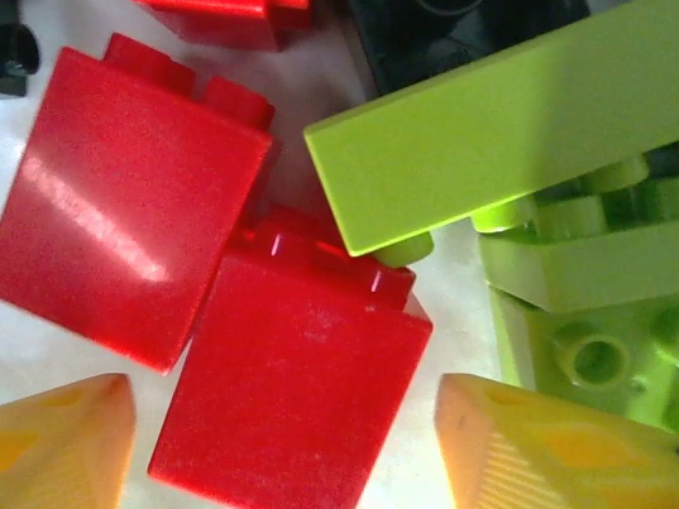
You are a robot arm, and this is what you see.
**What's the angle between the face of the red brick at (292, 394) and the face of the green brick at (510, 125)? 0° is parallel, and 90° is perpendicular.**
1 degree

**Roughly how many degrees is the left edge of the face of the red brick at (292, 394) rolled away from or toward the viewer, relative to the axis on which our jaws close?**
4 degrees away

